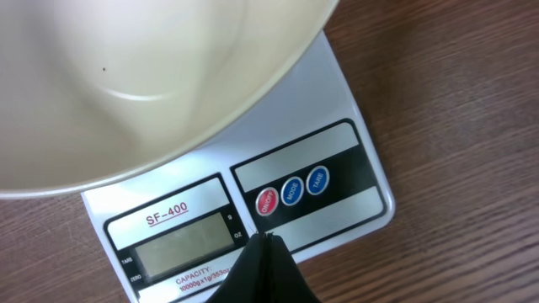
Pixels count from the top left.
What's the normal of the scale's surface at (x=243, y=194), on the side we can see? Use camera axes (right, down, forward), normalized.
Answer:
[0.02, 0.05, -1.00]
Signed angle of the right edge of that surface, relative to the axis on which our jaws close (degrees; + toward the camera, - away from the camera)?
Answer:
-1
